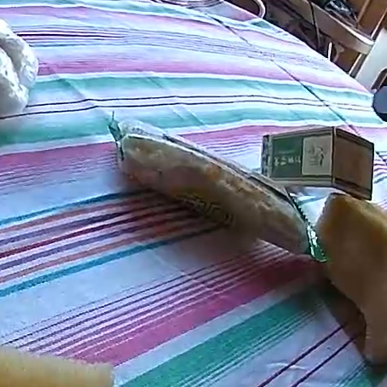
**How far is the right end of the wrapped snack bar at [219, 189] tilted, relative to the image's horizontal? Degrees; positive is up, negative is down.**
-27

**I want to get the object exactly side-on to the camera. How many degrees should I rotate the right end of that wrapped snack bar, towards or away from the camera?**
turn it towards the camera by 5 degrees

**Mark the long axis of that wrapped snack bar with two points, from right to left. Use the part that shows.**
[327, 249] and [106, 139]

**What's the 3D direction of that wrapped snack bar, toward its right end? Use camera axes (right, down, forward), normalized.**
x=0.91, y=0.41, z=0.05

